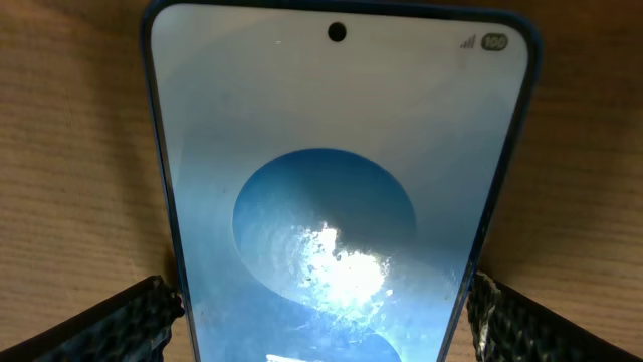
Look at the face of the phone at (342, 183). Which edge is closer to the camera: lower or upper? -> The upper edge.
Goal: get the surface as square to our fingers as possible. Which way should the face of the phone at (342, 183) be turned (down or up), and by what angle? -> Turn it down by 4°.
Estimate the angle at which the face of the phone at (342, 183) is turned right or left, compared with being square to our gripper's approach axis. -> Left by 2°.
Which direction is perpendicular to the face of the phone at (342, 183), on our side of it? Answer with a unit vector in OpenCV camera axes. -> [-0.05, 0.38, -0.93]
